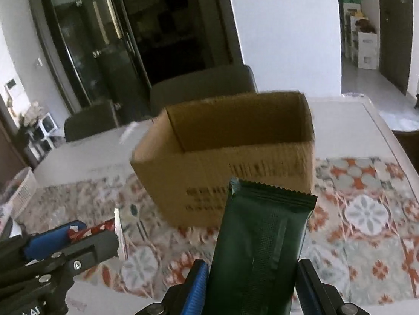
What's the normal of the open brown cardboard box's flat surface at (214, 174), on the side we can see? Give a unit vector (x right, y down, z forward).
[-0.22, 0.65, -0.73]

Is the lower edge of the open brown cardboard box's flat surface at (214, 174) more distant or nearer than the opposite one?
more distant

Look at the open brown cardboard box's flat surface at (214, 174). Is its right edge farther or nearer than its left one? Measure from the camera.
nearer

